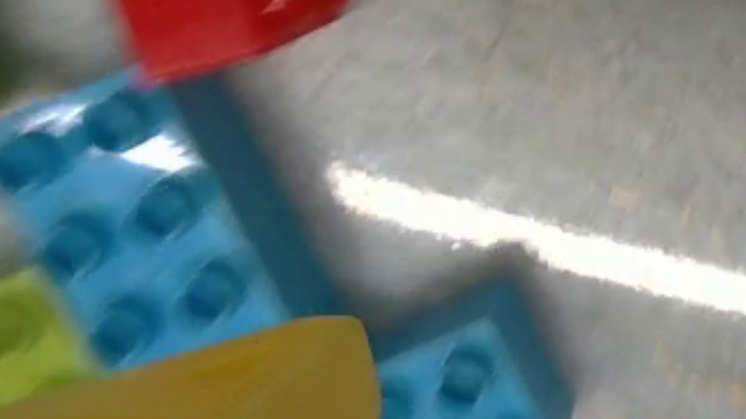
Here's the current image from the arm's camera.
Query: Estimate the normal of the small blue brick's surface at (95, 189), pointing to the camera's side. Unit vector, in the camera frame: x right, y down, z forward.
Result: (-0.27, 0.35, -0.90)
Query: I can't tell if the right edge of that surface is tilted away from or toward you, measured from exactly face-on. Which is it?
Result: toward
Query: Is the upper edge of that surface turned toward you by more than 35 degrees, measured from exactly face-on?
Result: nope
